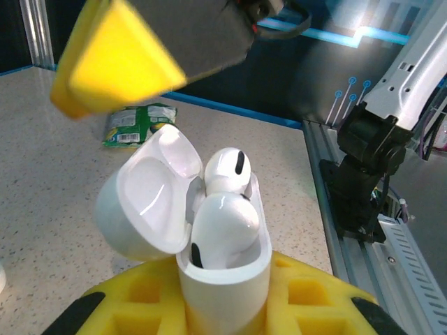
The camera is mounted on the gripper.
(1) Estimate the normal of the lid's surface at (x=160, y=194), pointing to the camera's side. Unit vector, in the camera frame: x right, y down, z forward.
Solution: x=0.75, y=-0.59, z=-0.30
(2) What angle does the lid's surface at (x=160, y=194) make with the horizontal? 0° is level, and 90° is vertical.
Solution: 38 deg
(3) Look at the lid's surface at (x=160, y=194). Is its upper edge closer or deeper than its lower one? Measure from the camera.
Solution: deeper
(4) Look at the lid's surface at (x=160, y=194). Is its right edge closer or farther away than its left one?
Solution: farther away
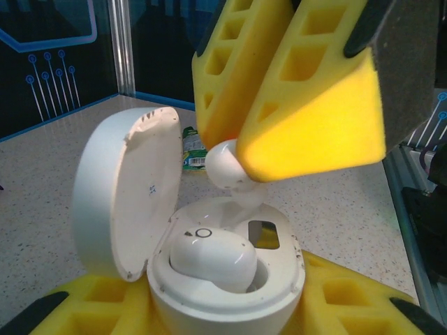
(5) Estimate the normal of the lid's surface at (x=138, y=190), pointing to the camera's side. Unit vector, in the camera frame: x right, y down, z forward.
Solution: x=1.00, y=0.04, z=-0.07
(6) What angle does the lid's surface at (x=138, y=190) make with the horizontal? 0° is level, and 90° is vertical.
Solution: 85 deg
